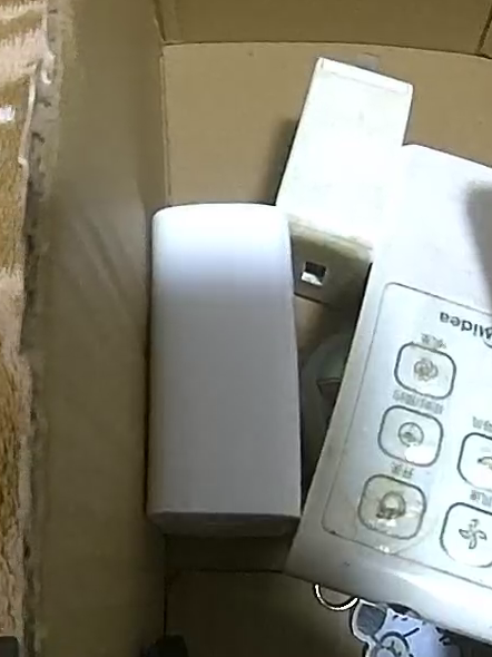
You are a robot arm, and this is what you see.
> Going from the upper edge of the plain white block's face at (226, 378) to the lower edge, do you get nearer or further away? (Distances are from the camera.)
Nearer.
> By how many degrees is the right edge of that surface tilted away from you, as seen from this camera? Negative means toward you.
5
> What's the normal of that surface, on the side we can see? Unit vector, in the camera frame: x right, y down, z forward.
[0.11, -0.38, -0.92]
